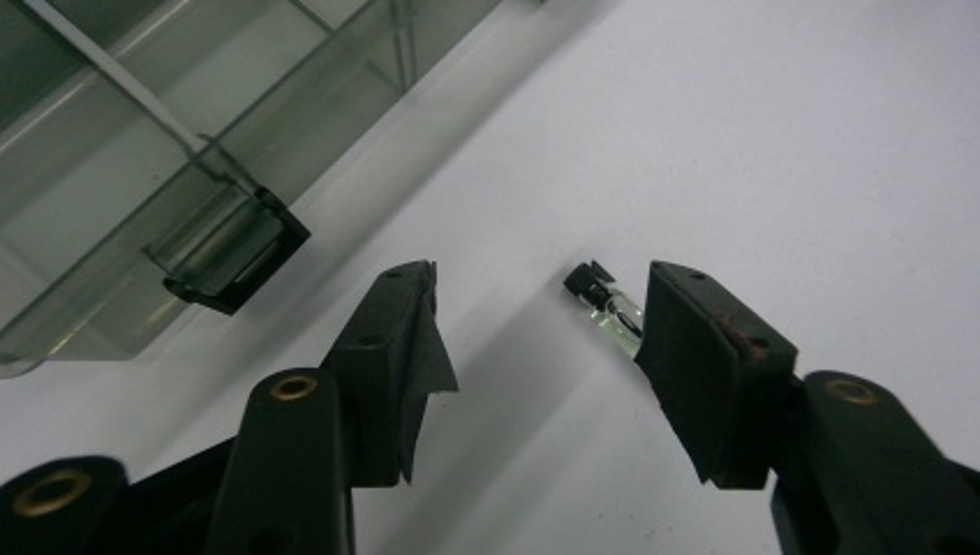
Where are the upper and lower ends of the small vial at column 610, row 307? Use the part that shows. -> column 579, row 265 and column 642, row 351
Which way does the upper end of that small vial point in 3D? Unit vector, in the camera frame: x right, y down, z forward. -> x=-0.60, y=-0.80, z=0.01
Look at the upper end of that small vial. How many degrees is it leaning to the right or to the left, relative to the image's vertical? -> 36° left.
